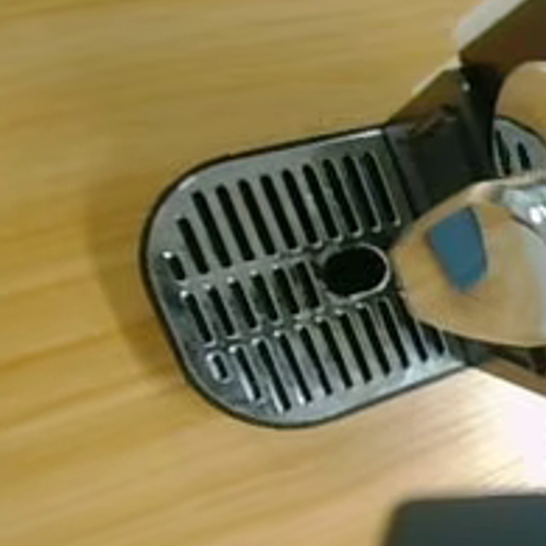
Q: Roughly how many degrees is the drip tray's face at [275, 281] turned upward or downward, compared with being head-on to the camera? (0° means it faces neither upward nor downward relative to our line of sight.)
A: downward by 3 degrees
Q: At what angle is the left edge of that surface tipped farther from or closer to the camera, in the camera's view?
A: closer to the camera by 7 degrees
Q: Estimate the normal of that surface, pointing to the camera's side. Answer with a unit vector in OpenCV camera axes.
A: x=0.11, y=0.04, z=-0.99
